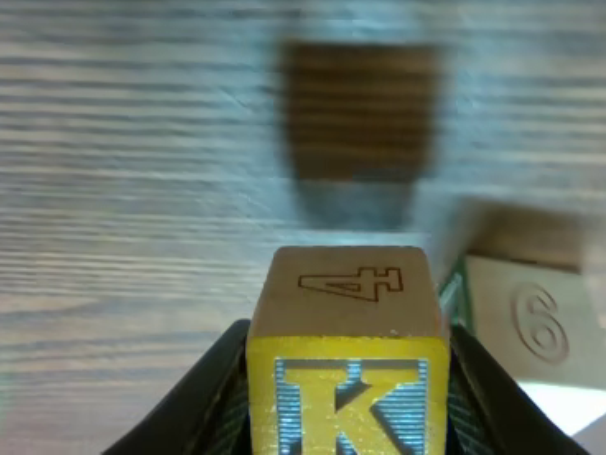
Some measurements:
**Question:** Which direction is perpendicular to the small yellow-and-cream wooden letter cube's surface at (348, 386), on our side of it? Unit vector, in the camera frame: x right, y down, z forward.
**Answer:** [-0.08, 0.37, -0.92]

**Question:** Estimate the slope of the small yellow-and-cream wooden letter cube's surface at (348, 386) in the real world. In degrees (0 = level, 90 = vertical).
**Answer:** 30 degrees.

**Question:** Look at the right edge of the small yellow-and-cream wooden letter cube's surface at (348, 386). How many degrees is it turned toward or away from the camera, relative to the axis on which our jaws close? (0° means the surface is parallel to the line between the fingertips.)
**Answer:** Away by 1 degree.

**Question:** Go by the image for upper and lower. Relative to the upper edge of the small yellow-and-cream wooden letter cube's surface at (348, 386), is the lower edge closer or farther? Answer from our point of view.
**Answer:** Farther.

